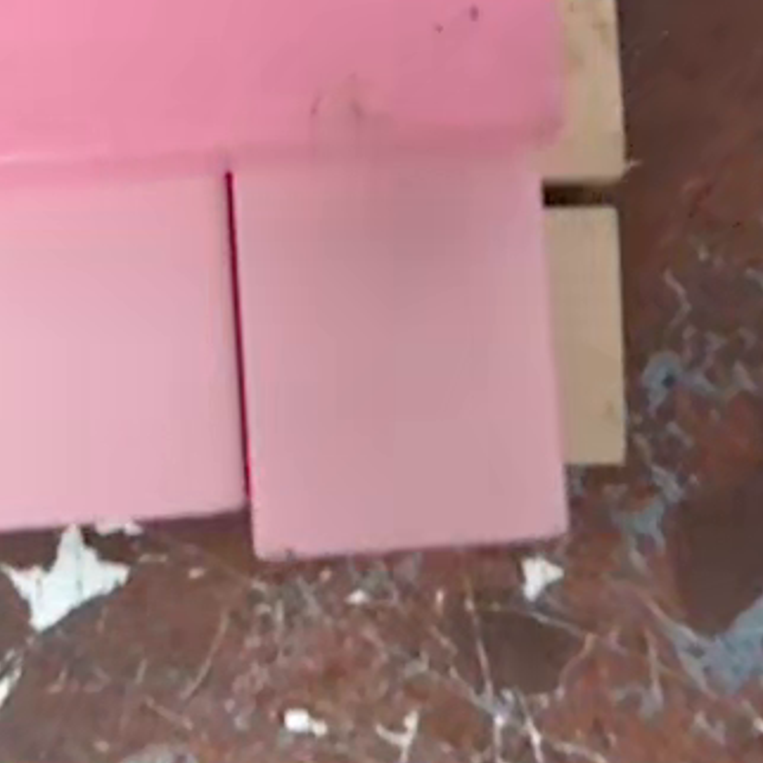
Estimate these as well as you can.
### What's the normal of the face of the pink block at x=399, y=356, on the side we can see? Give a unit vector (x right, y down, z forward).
[0.06, 0.06, -1.00]

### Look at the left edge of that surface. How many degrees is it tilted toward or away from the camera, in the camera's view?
4° toward

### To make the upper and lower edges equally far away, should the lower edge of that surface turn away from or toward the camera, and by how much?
turn it 3° toward the camera

